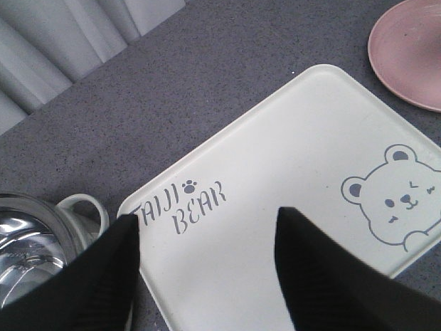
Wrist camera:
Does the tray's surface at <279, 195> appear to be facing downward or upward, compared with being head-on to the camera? upward
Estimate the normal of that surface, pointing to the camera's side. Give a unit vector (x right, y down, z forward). (-0.19, -0.39, -0.90)
